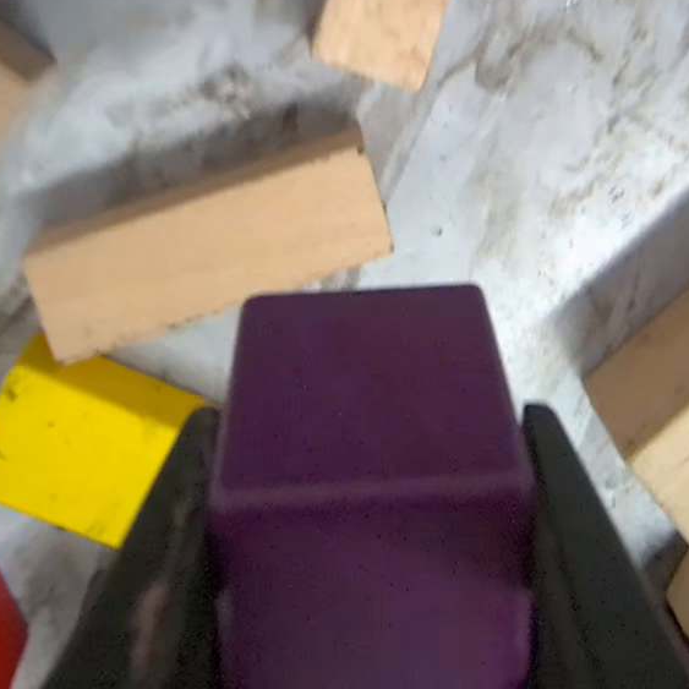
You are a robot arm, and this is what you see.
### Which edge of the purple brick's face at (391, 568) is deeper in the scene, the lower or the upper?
the lower edge

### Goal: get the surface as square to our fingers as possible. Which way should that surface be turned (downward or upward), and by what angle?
turn it 12 deg downward

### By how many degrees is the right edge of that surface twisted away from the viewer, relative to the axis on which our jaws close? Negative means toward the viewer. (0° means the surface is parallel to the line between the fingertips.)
6

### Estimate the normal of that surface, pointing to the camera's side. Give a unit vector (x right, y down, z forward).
(0.06, 0.60, -0.80)

